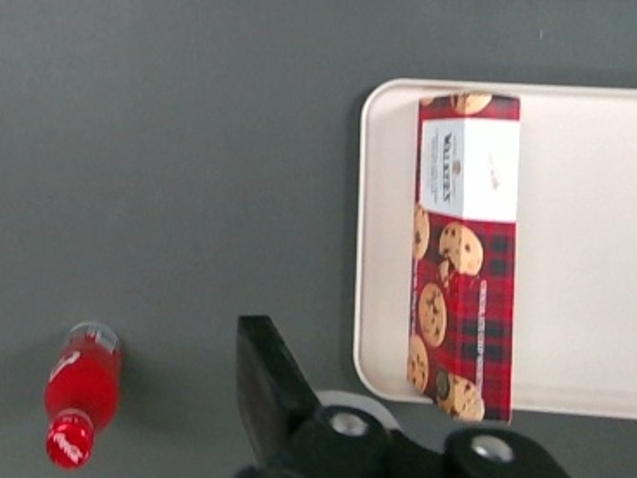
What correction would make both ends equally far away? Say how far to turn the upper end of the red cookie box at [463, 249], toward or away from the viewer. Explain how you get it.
Ends: upper [470, 92]; lower [455, 417]
Axis, lower to upper (right, down, forward): (0.07, -0.98, -0.16)
Result: turn it 9° away from the viewer
